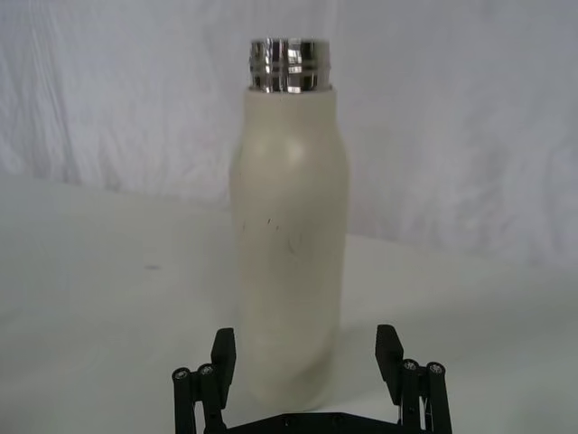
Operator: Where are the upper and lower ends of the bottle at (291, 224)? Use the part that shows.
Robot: (295, 39) and (286, 410)
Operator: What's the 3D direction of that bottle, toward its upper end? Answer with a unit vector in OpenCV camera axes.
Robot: (0.02, -0.95, -0.33)
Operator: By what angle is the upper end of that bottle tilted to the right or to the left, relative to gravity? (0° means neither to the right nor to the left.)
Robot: to the right by 2 deg
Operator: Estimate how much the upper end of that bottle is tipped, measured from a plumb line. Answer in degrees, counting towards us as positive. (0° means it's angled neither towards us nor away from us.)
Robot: -6
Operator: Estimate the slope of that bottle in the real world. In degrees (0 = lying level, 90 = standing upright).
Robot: 84 deg
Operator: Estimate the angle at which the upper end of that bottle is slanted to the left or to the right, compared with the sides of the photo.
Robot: to the right by 1 deg
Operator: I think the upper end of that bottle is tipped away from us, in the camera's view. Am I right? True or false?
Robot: false
